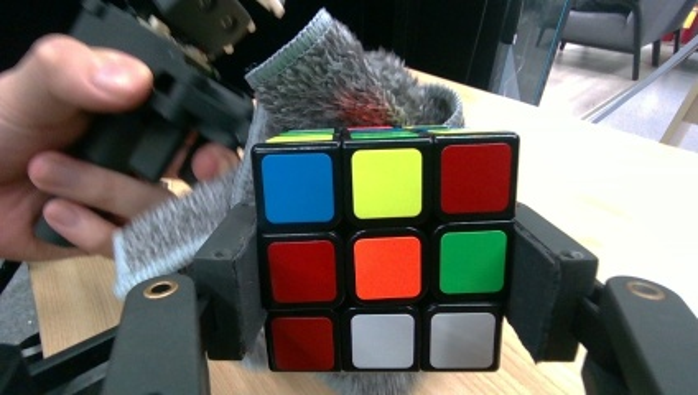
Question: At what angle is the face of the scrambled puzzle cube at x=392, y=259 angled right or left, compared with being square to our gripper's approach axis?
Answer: 0 deg.

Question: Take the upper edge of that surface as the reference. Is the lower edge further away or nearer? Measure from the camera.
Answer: Further away.

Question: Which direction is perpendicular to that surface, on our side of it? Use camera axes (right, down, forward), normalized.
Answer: [0.01, 0.19, -0.98]

